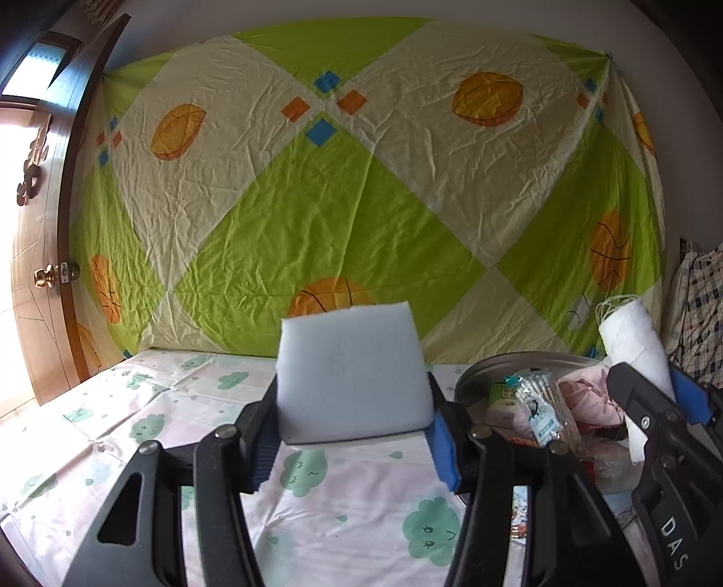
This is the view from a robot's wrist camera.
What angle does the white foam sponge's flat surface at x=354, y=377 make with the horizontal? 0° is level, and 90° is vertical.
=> 40 degrees
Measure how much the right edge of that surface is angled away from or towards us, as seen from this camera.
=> 3 degrees towards us
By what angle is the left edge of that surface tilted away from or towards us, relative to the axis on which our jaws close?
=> 4 degrees away from us
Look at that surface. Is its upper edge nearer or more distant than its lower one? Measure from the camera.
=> more distant
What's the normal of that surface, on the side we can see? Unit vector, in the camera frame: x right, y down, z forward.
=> (-0.03, -0.65, -0.76)
